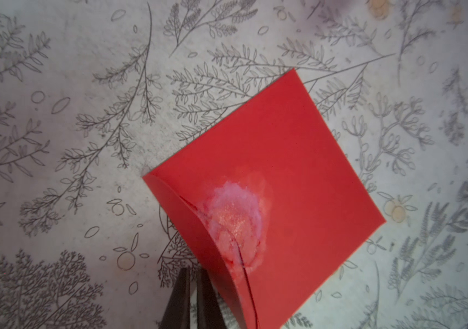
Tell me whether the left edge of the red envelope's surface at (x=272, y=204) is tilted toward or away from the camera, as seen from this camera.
toward the camera
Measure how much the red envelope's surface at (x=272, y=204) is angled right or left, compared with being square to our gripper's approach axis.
right by 10°
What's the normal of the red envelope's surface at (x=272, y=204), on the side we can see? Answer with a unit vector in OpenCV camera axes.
(0.34, -0.06, -0.94)
